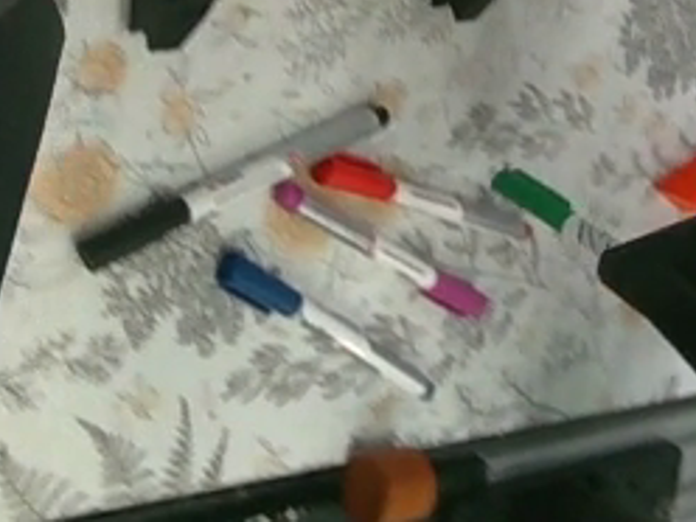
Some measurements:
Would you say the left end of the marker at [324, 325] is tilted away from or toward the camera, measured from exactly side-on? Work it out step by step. Ends: left [218, 261]; right [432, 390]
Axis, right to left (right, down, forward): (-0.58, -0.38, -0.72)
Result: Toward the camera.
